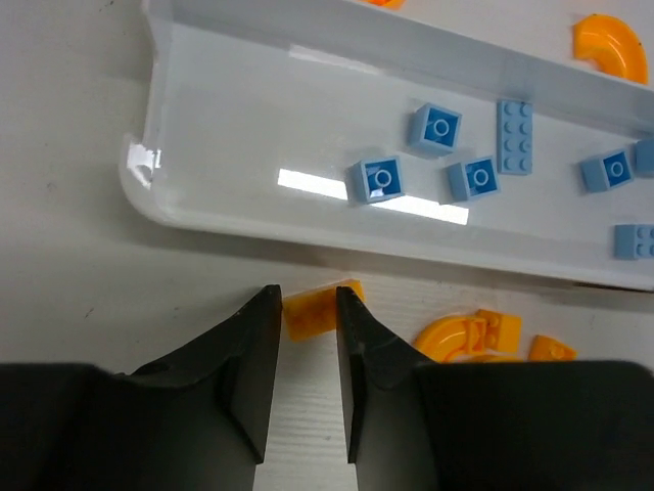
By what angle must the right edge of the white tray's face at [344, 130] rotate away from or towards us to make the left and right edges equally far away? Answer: Turn it 17 degrees towards us
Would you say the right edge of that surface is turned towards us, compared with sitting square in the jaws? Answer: No
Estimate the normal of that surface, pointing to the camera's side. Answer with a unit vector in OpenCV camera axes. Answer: [0.24, 0.01, -0.97]
